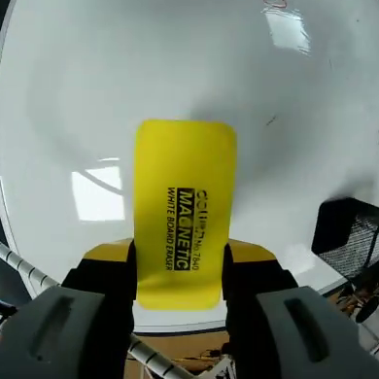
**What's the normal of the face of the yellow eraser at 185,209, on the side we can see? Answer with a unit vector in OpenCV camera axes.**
[0.13, 0.15, -0.98]

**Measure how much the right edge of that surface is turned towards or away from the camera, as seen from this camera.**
Away from the camera by 7°

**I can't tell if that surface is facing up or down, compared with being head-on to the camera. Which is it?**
Down

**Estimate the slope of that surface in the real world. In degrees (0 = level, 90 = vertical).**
5°

